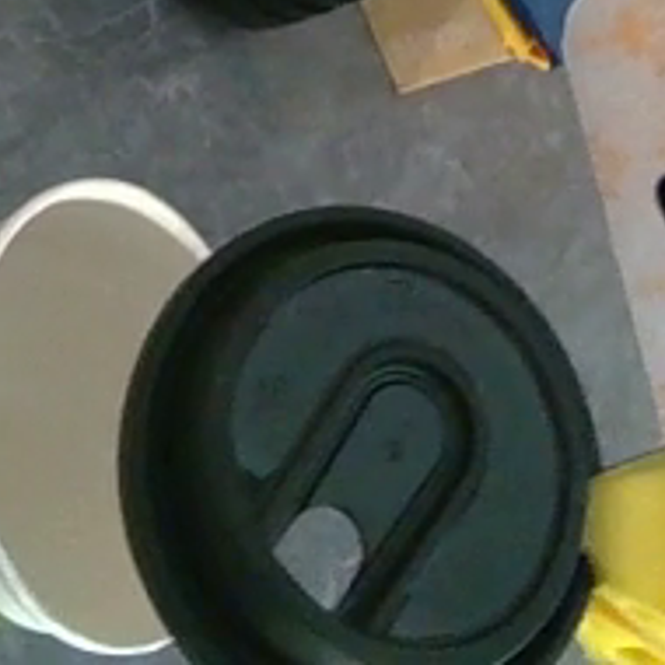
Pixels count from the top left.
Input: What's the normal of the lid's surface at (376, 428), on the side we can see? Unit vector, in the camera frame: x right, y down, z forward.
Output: (0.42, -0.17, -0.89)
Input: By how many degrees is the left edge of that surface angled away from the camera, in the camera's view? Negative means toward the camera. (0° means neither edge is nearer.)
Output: -27
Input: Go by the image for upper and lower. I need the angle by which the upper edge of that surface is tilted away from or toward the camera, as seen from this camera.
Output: 7 degrees away from the camera.
